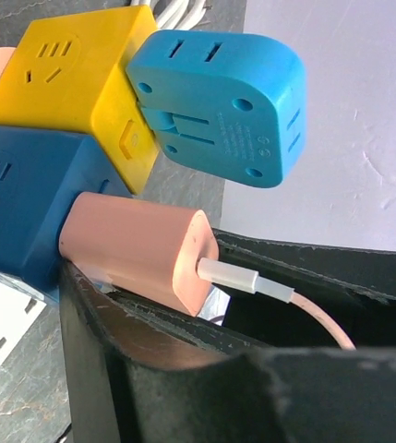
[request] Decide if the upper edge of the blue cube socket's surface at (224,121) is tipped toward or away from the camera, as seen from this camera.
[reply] Toward.
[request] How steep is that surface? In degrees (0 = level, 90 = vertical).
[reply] 81°.
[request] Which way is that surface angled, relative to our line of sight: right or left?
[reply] Left.
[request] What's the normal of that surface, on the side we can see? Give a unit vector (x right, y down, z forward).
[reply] x=-0.47, y=0.79, z=-0.39
